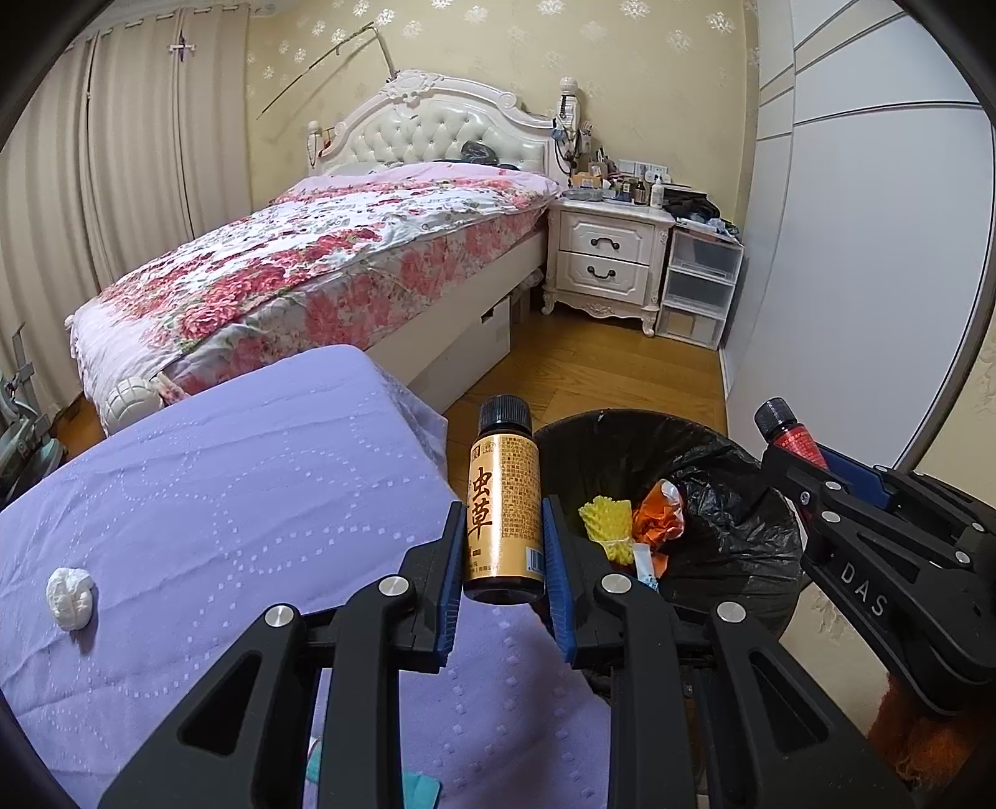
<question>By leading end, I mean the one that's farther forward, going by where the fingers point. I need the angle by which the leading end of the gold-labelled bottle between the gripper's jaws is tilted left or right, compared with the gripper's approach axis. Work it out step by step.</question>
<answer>Ends: upper (501, 394); lower (508, 604)
Axis, lower to upper (right, down, forward): (-0.02, -0.72, 0.69)
Fingers: (0.00, -0.23, 0.97)
Result: Left by 2°</answer>
